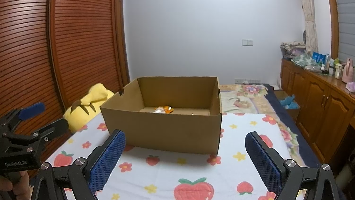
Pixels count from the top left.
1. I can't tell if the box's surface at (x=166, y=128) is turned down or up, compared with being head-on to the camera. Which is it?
down
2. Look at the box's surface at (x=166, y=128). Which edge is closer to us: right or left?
right
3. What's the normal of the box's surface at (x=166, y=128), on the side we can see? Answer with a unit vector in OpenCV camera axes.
x=-0.21, y=0.49, z=-0.84
